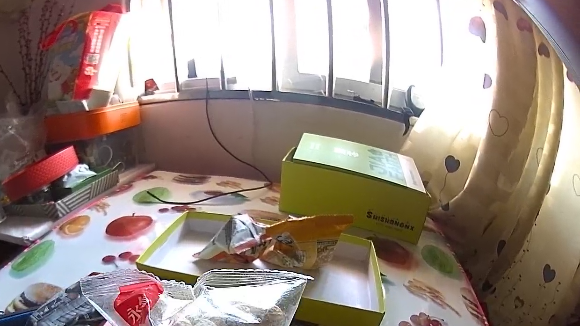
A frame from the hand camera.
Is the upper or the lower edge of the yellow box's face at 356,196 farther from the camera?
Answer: lower
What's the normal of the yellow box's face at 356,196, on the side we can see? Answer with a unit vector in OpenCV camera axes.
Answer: (-0.17, 0.23, -0.96)
